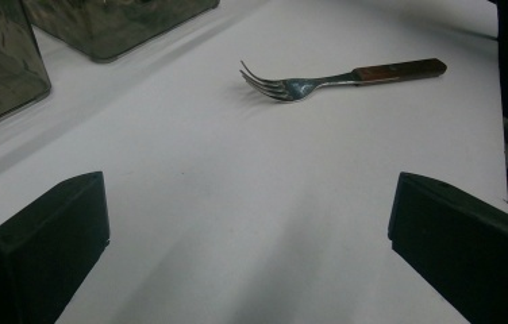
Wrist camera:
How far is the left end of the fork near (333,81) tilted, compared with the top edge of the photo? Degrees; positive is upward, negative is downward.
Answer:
-8
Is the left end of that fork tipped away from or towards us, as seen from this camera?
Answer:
Towards.
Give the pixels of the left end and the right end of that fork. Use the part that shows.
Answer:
(243,94) and (446,64)
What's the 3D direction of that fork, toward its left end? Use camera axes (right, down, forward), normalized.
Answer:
[-0.89, 0.21, -0.41]
